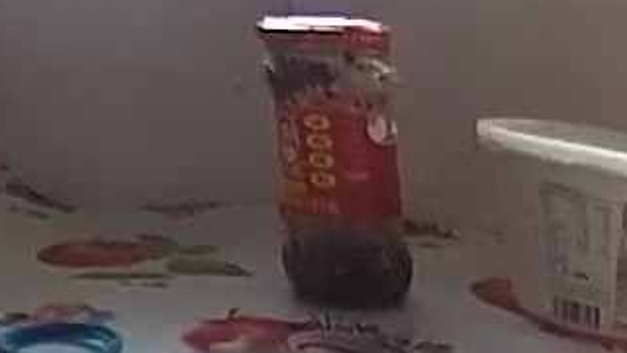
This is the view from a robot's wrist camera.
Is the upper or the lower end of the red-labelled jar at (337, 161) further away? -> lower
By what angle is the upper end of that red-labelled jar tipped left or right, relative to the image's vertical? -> 6° left
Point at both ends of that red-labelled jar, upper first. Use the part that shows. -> (317, 15) and (349, 308)
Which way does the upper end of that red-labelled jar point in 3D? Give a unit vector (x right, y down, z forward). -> x=-0.04, y=-0.98, z=-0.17
